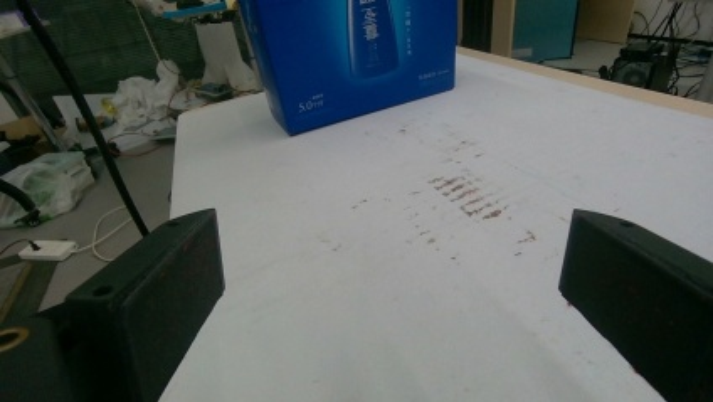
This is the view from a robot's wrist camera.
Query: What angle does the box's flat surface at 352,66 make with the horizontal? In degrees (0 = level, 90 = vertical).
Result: 90°
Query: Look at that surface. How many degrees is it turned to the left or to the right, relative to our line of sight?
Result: 22° to the right
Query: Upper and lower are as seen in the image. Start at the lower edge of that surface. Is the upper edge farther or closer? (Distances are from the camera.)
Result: closer
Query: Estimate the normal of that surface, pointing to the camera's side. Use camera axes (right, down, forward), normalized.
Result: x=0.38, y=0.47, z=-0.79
